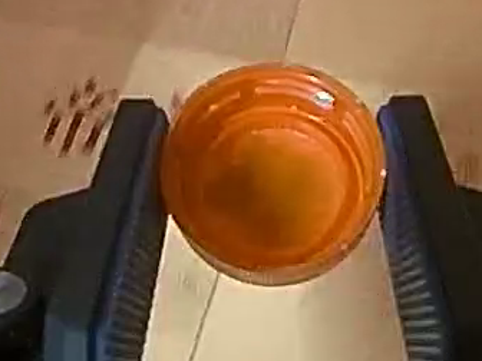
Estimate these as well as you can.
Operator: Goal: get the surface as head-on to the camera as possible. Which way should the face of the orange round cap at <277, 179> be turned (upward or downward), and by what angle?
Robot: turn it 1 degree upward
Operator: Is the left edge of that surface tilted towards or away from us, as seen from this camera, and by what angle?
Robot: 4 degrees away from us
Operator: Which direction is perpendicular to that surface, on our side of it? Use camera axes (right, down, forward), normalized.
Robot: [-0.11, 0.01, -0.99]
